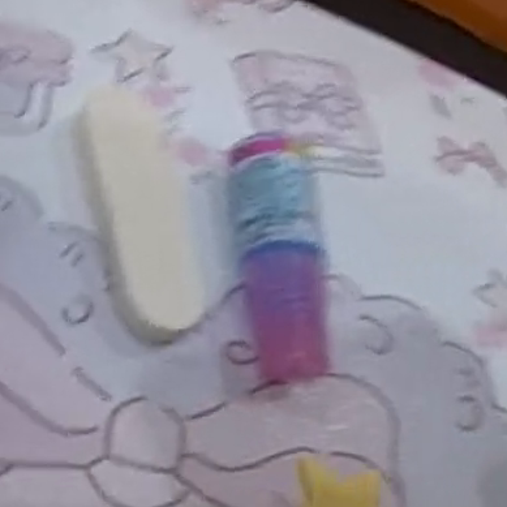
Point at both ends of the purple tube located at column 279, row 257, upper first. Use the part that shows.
column 265, row 134 and column 290, row 382
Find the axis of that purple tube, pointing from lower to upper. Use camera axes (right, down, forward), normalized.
x=-0.07, y=-0.94, z=0.33
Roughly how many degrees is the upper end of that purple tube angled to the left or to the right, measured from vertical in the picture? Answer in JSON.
{"direction": "left", "degrees": 6}
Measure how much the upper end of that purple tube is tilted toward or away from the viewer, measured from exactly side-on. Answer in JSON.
{"direction": "away", "degrees": 19}
